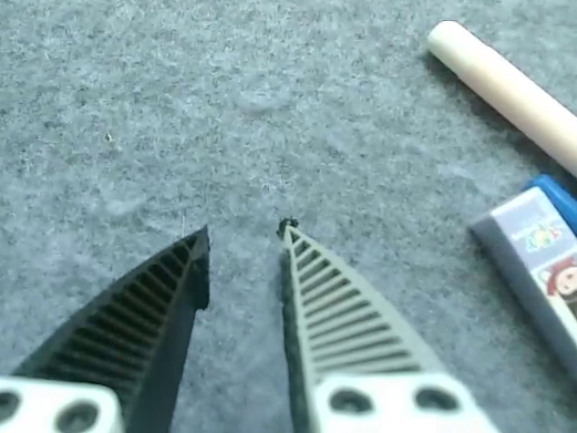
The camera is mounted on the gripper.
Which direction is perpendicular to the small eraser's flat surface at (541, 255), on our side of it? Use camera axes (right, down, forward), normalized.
(0.03, -0.18, -0.98)

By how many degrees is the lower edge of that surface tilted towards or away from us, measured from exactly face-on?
8° towards

